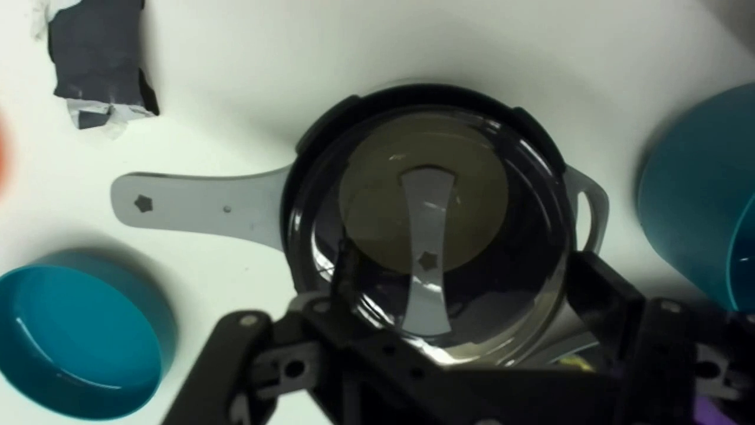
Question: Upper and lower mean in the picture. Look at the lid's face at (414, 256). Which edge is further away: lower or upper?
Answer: the lower edge

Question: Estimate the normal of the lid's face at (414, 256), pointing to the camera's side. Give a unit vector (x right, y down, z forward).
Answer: [0.02, 0.18, -0.98]

